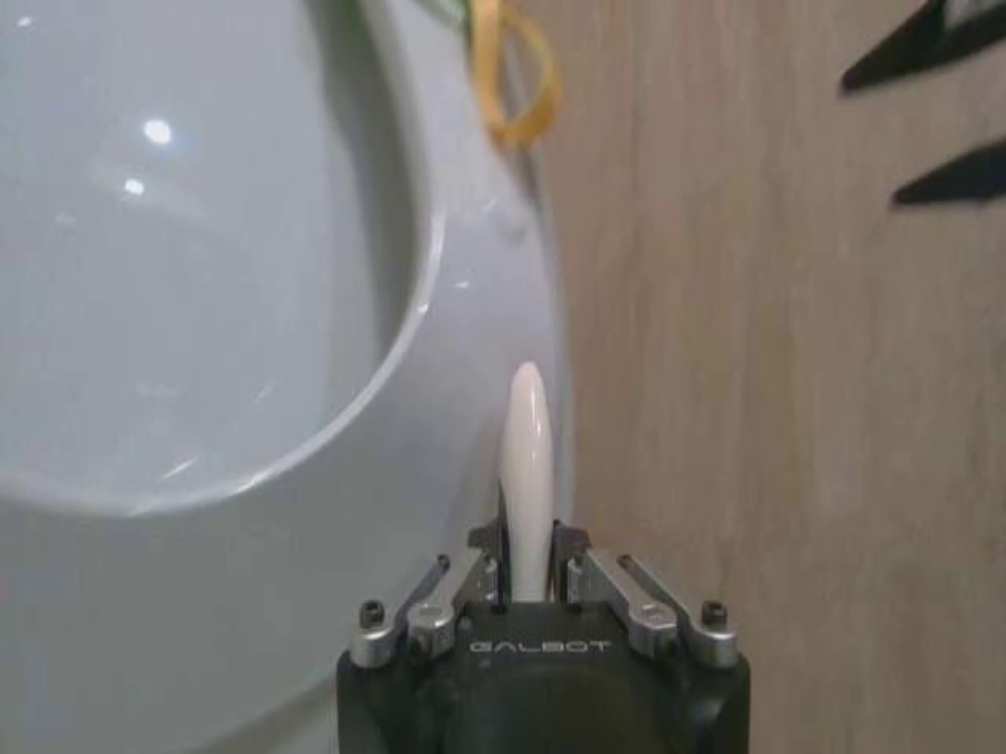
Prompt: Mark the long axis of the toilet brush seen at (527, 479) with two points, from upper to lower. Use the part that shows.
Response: (525, 362) and (529, 602)

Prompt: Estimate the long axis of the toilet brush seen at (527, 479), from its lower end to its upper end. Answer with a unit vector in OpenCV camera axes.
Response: [0.00, -0.86, 0.51]

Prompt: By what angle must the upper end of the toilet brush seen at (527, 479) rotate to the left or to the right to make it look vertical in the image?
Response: Turn it to the right by 1°.

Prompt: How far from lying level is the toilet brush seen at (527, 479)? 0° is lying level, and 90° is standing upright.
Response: 9°.

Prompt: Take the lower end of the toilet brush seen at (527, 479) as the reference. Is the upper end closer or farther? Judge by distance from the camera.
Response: Farther.

